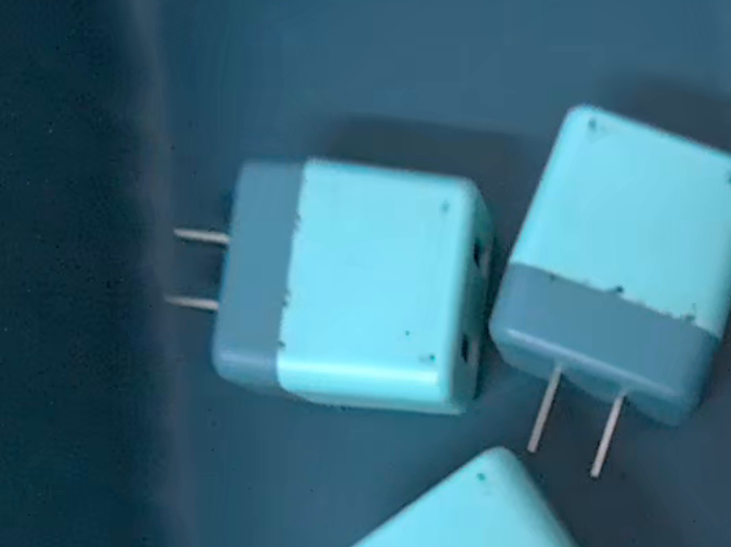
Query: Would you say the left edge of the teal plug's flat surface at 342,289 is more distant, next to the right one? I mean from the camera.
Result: Yes
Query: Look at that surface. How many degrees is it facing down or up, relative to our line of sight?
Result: 14 degrees up
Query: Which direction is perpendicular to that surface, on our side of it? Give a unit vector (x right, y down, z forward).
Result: [-0.27, -0.26, -0.93]
